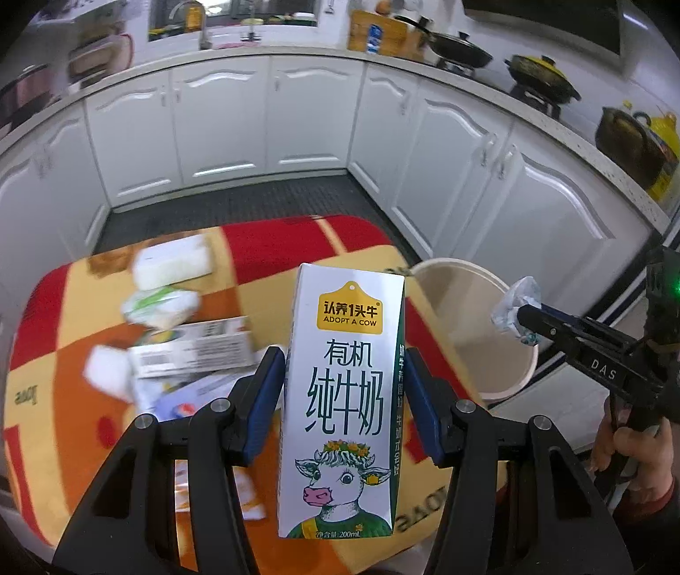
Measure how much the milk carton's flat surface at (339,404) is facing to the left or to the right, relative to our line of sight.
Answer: right by 6°
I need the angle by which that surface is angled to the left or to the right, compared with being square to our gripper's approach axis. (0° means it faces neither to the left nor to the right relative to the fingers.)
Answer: right by 7°
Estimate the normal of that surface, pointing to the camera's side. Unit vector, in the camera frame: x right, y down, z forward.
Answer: [0.10, -0.46, -0.88]
